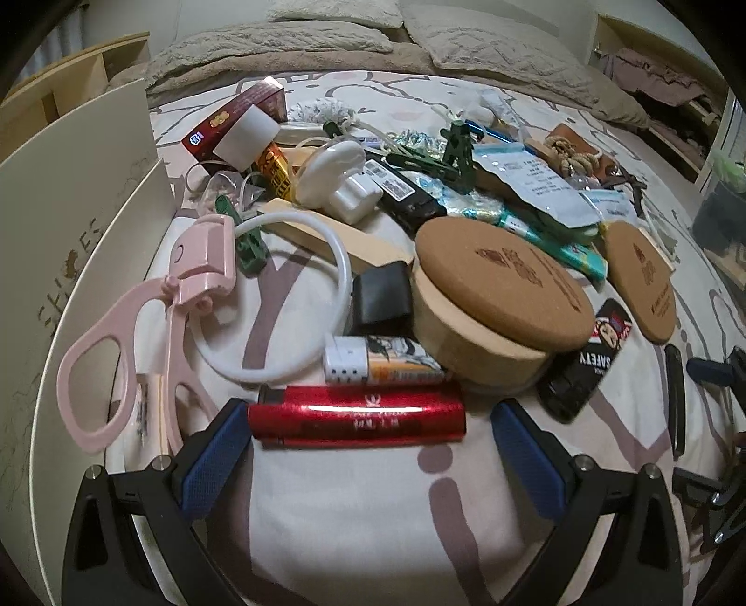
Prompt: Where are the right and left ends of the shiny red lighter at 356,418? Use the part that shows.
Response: 464,412 and 248,414

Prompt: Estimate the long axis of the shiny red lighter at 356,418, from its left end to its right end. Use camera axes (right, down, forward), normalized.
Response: x=1.00, y=0.01, z=0.08

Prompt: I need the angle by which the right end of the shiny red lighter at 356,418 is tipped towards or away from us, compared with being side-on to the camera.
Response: away from us by 2°

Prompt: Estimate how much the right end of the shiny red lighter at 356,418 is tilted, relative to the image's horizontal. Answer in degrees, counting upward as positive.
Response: 0

